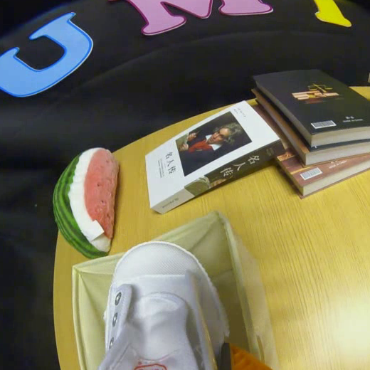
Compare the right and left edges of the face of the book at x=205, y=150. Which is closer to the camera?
the right edge
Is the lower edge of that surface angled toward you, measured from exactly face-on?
yes
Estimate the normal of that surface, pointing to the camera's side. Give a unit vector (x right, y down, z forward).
(-0.56, -0.47, -0.69)
